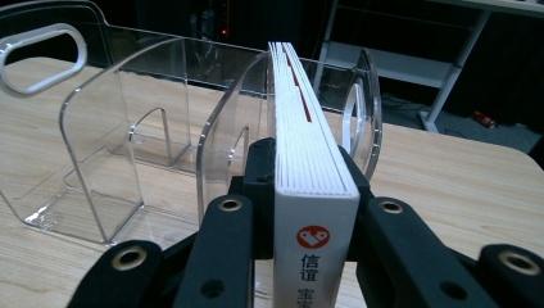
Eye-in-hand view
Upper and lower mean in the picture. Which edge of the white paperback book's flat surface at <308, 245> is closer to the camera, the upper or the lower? upper
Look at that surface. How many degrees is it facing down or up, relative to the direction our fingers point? 9° down
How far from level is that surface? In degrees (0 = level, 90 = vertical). 79°
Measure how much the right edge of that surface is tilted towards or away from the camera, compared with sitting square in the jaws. 1° away
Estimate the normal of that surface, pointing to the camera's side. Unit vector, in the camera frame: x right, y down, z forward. (0.03, 0.46, -0.89)
